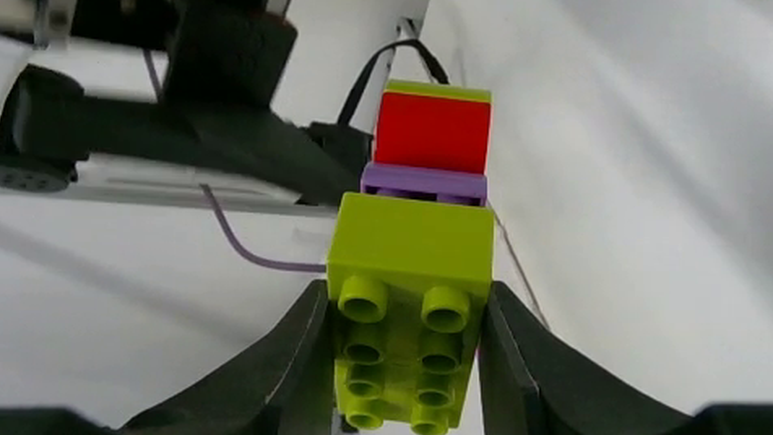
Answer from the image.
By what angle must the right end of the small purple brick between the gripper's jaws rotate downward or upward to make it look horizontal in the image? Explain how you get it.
Ends: right <487, 191>; left <361, 177>
Result: Turn it up by 6°
